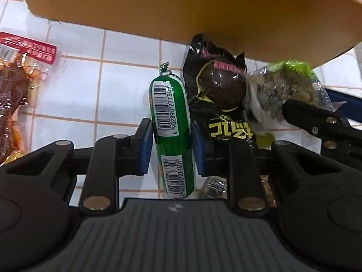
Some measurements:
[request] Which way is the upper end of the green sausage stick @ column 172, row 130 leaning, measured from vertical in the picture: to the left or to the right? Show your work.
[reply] Ends: upper column 160, row 63; lower column 184, row 197
Result: Left
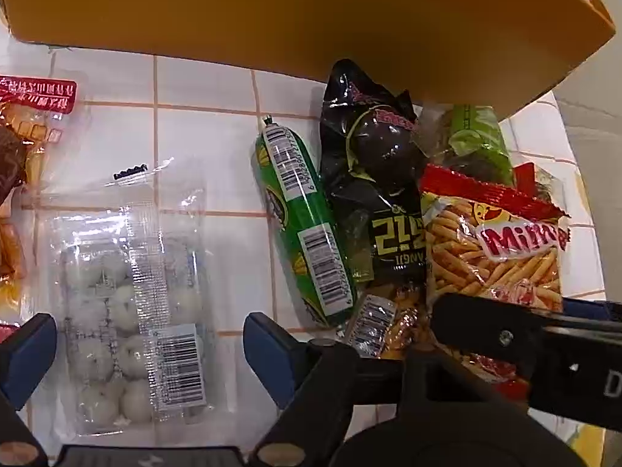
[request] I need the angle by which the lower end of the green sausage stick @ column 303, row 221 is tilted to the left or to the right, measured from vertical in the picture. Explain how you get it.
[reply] Ends: lower column 336, row 326; upper column 265, row 118
Result: 19 degrees right
